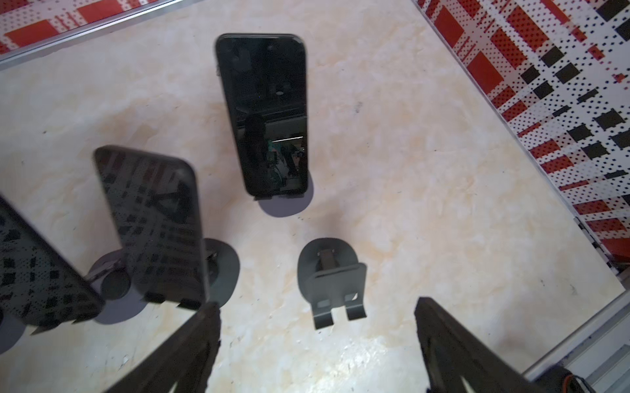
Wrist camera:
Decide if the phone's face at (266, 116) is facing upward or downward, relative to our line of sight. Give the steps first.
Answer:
Normal (right, down, forward): x=0.11, y=0.63, z=-0.77
Result: Downward.
